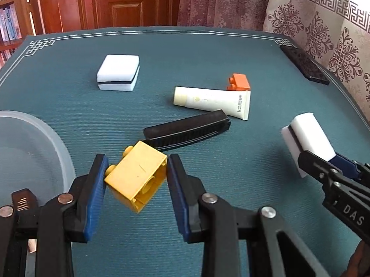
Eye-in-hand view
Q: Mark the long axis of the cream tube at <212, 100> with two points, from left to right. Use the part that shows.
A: <174, 95> and <249, 106>
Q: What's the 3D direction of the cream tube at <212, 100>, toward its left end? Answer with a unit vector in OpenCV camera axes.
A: [-0.98, -0.13, -0.11]
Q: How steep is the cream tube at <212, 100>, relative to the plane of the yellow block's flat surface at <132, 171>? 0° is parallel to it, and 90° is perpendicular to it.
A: 1 degree
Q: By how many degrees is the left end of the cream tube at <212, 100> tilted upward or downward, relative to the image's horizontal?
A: upward by 8 degrees
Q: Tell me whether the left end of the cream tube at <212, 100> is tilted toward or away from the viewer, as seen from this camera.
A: toward the viewer
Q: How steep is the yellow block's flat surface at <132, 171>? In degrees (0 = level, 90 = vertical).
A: 7 degrees
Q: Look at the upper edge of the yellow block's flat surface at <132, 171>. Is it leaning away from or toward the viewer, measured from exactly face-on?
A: away from the viewer
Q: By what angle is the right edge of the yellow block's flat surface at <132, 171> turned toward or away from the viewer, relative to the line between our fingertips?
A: toward the viewer by 3 degrees
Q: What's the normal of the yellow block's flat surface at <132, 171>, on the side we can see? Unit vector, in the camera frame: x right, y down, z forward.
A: [0.15, -0.53, -0.83]
